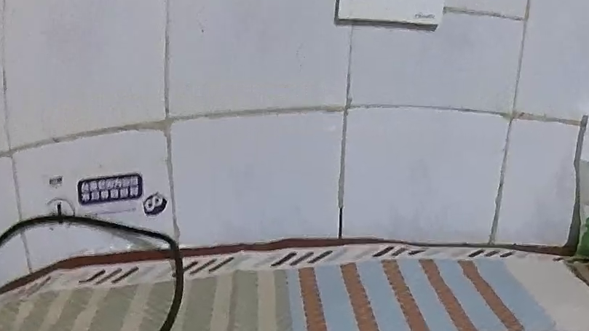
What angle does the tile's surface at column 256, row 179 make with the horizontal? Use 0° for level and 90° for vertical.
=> 88 degrees
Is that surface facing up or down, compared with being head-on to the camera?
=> down
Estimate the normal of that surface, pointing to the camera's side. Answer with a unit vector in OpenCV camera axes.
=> (0.05, 0.22, -0.97)
